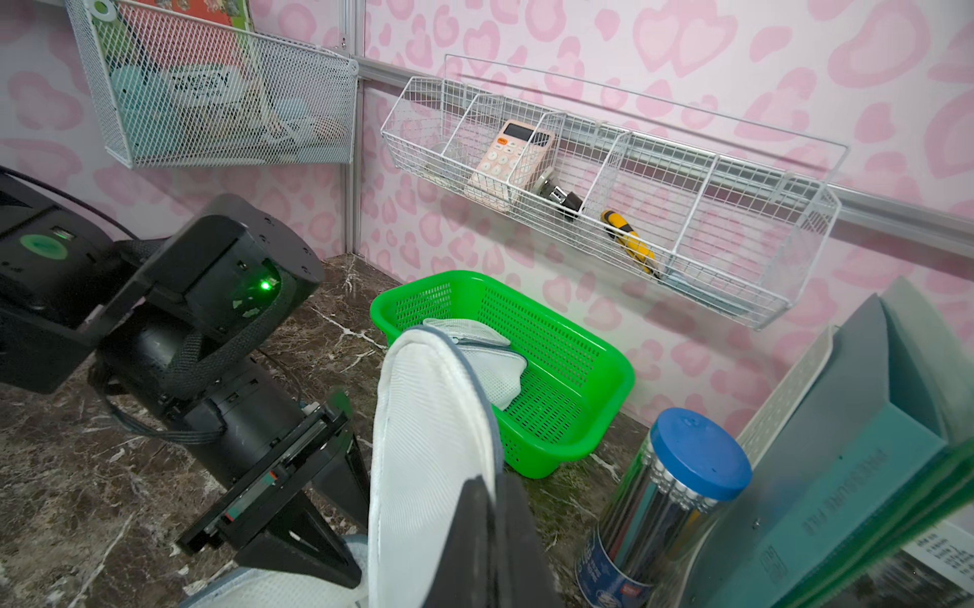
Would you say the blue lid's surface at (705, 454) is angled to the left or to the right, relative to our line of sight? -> to the right
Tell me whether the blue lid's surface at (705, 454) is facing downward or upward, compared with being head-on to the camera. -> upward
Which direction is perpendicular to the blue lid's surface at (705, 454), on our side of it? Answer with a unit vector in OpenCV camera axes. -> [0.20, -0.84, -0.50]
